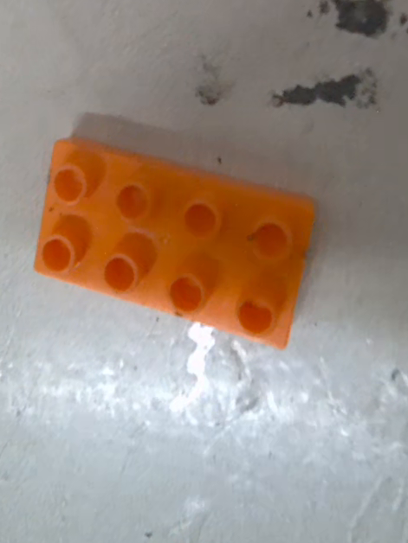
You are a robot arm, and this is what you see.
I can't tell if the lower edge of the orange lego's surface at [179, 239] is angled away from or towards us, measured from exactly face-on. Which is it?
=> away from us
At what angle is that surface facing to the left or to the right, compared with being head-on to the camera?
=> 16 degrees to the left
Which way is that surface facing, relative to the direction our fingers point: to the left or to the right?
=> to the left
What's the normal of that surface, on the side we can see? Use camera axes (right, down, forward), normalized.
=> (-0.23, 0.29, -0.93)
